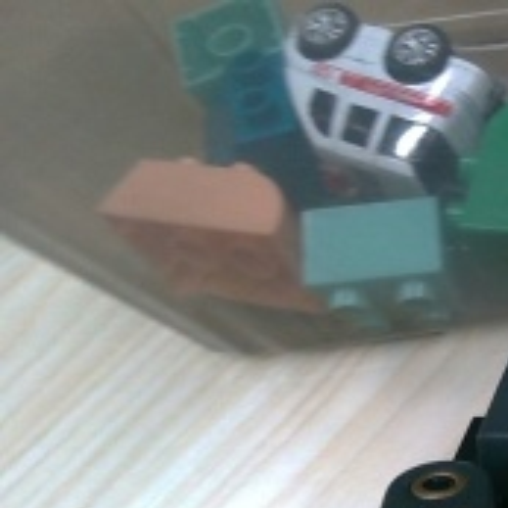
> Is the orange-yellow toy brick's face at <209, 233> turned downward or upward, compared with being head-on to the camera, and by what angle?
59° downward
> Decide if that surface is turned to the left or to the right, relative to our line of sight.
To the left
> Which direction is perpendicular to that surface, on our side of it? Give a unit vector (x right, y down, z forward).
x=-0.10, y=0.86, z=-0.49
